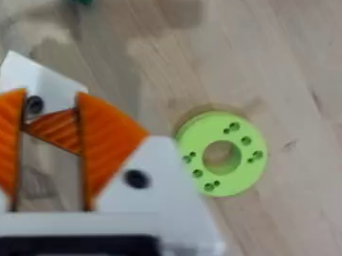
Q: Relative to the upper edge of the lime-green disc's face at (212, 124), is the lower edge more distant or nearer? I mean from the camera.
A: More distant
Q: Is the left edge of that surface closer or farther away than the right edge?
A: Closer
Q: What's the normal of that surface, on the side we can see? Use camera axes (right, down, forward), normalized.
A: x=0.22, y=0.34, z=-0.91
